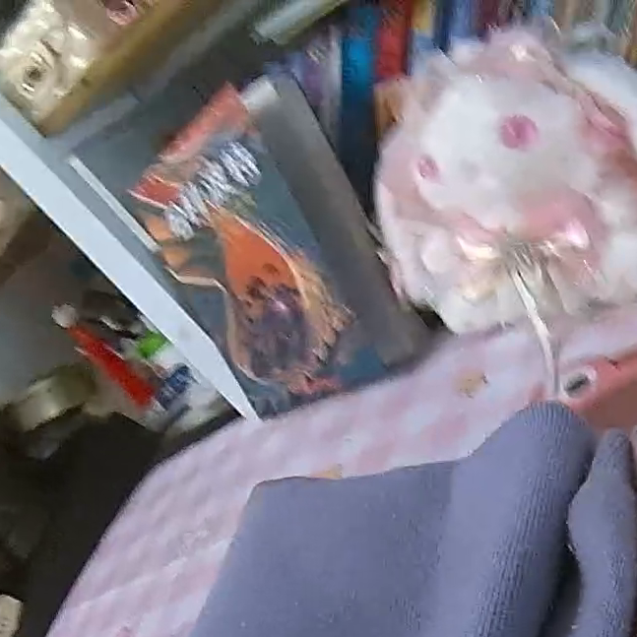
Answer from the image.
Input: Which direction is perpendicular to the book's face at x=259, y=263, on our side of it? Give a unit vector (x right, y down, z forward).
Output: x=-0.66, y=0.40, z=-0.64
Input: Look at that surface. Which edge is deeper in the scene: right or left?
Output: Left.
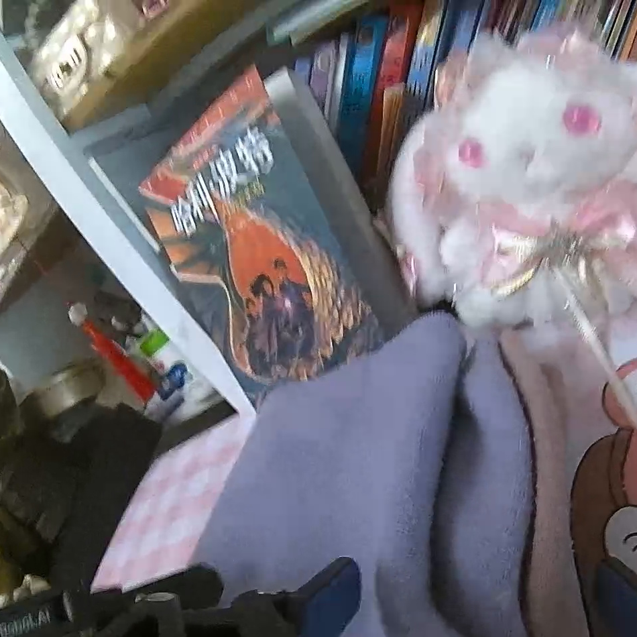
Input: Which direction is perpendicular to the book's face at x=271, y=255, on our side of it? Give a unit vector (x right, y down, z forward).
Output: x=-0.58, y=0.39, z=-0.72
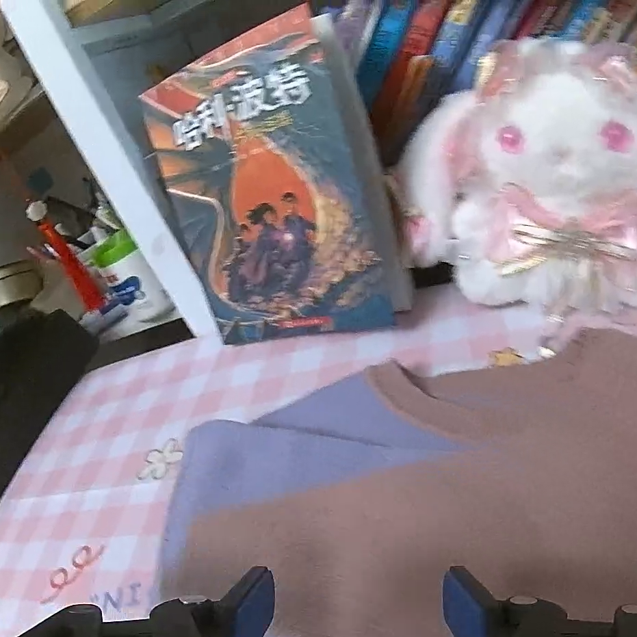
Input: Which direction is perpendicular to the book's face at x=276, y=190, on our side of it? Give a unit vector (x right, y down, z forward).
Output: x=-0.50, y=0.37, z=-0.78
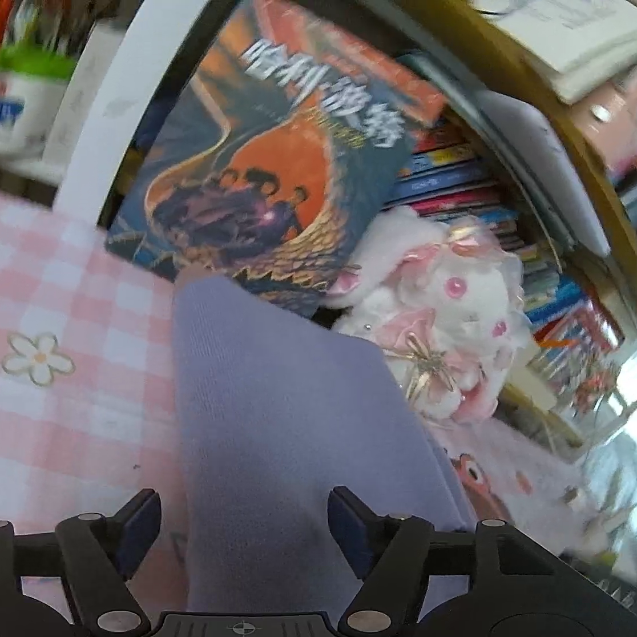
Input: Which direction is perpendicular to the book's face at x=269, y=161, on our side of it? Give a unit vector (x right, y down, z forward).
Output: x=0.14, y=0.30, z=-0.94
